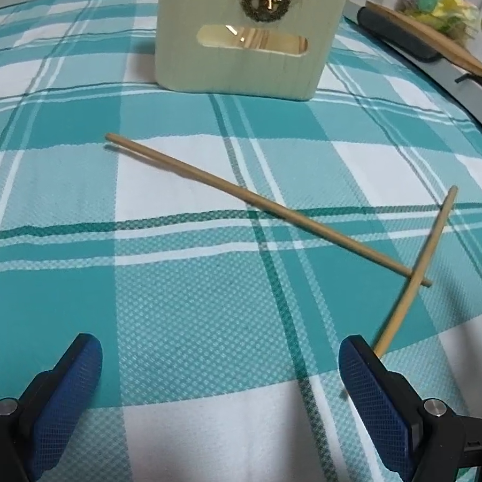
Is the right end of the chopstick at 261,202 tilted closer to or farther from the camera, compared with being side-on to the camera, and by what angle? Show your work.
Ends: right 413,277; left 104,136
Axis, left to right (right, down, forward): [0.90, 0.43, -0.10]
Result: Closer by 7 degrees.
